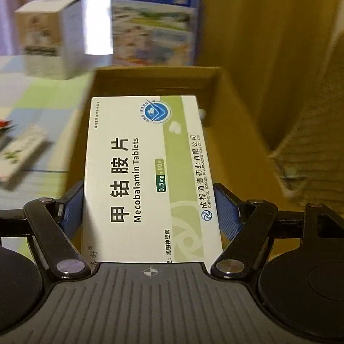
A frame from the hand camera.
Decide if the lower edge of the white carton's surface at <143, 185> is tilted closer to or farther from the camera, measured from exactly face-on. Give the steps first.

Normal (right, down, forward): [0.06, -0.47, -0.88]
Result: closer to the camera

